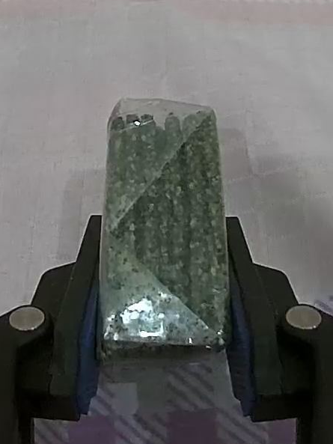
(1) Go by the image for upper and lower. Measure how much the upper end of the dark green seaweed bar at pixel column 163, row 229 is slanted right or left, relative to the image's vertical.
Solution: 2° right
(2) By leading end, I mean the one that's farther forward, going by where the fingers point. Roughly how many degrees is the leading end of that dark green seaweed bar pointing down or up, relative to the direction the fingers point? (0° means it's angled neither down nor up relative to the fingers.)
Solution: 40° up
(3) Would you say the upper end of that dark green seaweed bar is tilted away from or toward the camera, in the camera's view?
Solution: away
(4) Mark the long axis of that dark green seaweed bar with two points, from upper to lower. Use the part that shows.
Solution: column 168, row 99 and column 157, row 359
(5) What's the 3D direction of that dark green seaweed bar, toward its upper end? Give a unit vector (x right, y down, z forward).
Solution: x=0.03, y=-0.92, z=0.38
